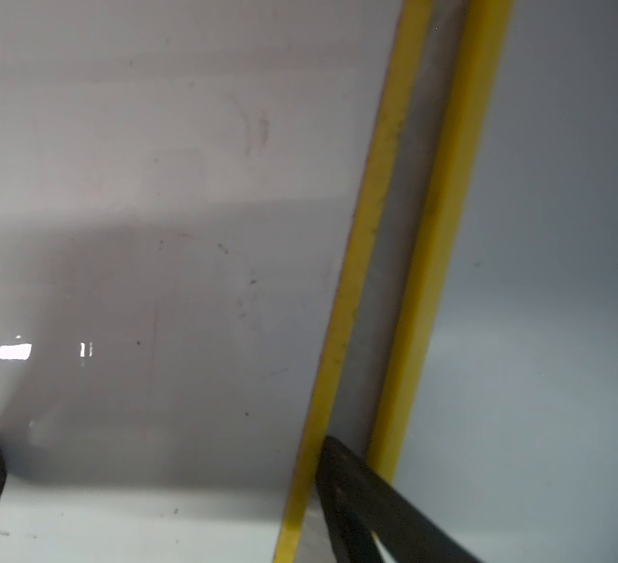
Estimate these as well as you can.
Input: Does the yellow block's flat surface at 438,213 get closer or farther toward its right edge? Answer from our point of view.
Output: farther
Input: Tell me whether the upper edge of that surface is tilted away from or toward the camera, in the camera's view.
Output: toward
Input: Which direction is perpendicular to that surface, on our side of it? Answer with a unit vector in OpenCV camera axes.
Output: x=0.35, y=0.27, z=-0.90
